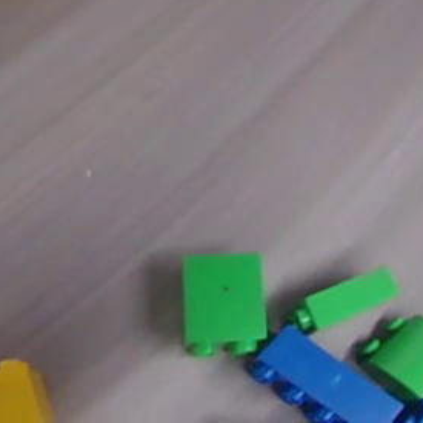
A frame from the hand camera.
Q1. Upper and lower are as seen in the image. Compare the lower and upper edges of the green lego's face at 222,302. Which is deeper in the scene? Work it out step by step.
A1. Normal (right, down, forward): (0.06, -0.32, -0.95)
Result: The upper edge.

